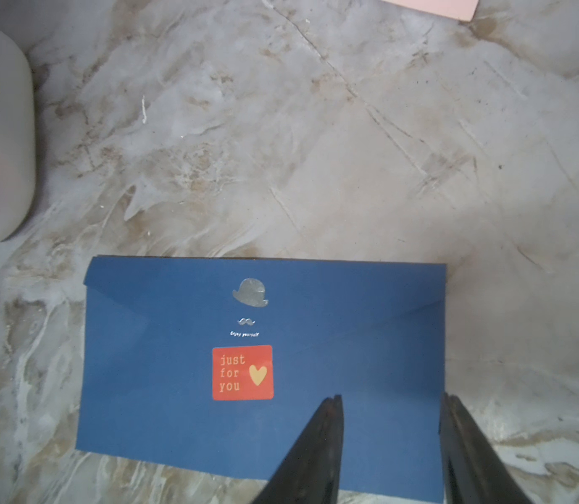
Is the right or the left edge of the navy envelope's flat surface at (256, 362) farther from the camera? Left
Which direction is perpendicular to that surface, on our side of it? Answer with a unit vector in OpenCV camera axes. (-0.47, -0.08, -0.88)
